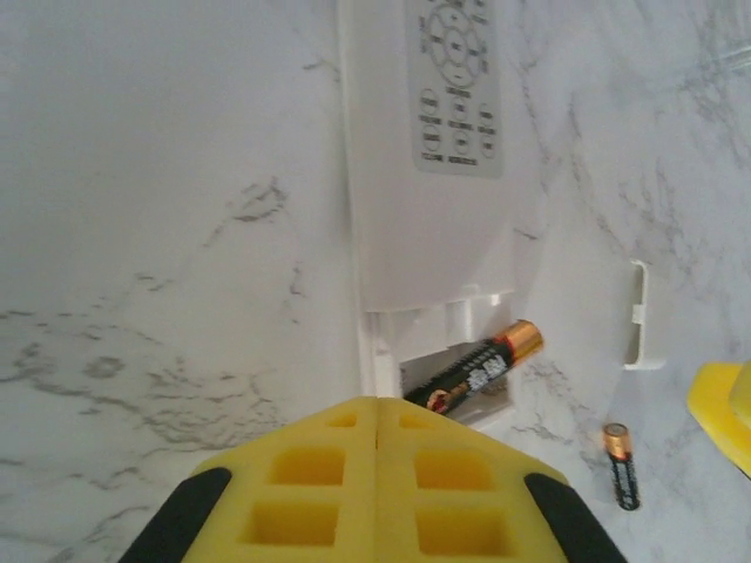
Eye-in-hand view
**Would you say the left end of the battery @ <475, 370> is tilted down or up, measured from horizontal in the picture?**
down

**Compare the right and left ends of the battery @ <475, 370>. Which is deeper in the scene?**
right

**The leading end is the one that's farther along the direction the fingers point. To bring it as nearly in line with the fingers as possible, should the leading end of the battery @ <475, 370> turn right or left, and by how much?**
turn it left by 51°

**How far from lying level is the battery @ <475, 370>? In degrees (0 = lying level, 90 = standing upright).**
8°

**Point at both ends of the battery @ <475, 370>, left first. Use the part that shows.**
<414, 412> and <537, 328>

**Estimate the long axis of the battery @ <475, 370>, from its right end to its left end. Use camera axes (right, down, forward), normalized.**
(-0.79, 0.38, -0.49)

